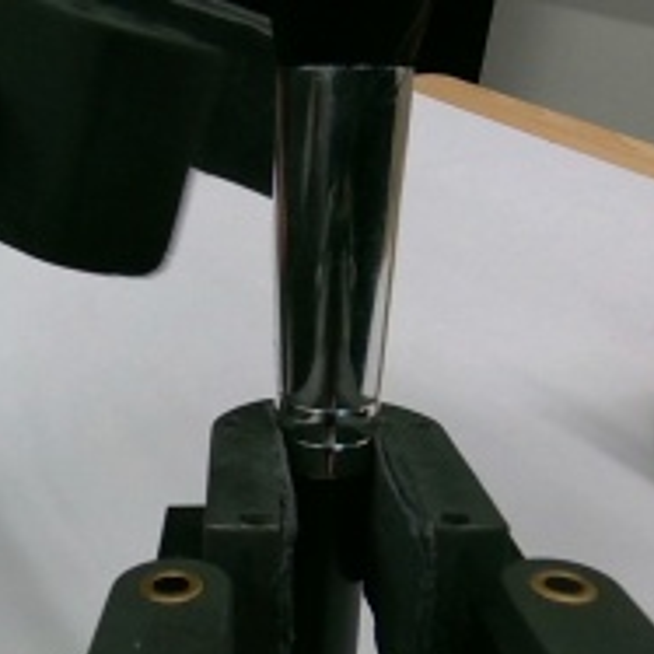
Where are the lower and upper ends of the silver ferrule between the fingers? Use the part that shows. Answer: column 329, row 475 and column 344, row 67
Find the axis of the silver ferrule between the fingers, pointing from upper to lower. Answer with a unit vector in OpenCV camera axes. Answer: [-0.03, 0.95, 0.30]
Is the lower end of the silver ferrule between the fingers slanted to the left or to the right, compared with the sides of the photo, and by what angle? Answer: left by 2°
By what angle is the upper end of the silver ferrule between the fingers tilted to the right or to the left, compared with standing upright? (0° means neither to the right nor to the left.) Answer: left by 1°
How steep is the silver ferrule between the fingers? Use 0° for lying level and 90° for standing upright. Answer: 73°
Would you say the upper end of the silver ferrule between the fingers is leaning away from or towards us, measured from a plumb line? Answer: away
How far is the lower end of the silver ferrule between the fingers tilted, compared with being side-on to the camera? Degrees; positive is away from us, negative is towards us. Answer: 15
